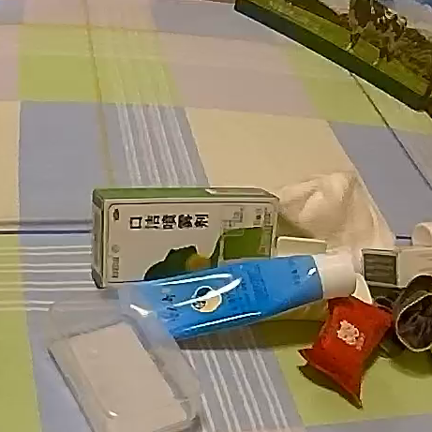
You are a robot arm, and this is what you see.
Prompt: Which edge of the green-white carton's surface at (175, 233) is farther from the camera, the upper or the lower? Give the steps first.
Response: Normal (right, down, forward): [0.40, 0.19, -0.90]
Result: The lower edge.

